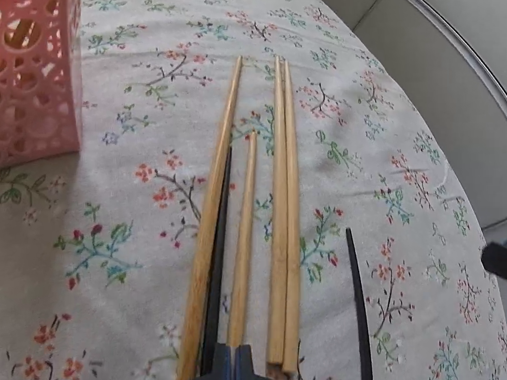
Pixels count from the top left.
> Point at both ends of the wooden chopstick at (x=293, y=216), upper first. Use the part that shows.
(x=285, y=60) and (x=288, y=373)
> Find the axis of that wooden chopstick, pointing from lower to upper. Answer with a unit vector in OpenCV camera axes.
[0.05, -0.84, 0.55]
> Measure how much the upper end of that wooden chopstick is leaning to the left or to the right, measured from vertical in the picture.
to the left by 1 degree
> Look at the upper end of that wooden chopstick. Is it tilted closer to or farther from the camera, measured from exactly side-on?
farther from the camera
